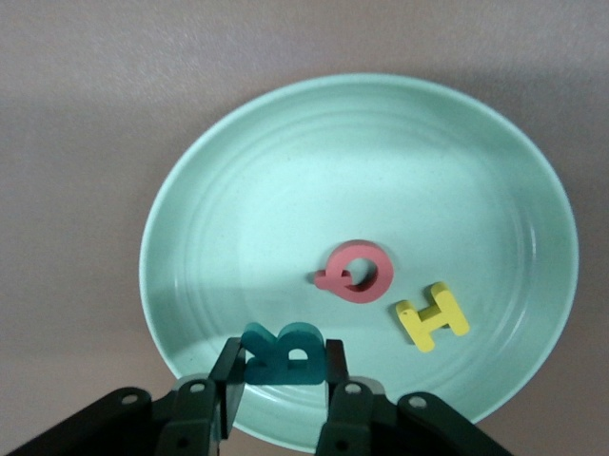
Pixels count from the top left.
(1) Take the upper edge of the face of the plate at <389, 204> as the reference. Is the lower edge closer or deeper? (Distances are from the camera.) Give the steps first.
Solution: Normal (right, down, forward): [-0.04, 0.36, -0.93]
Result: deeper
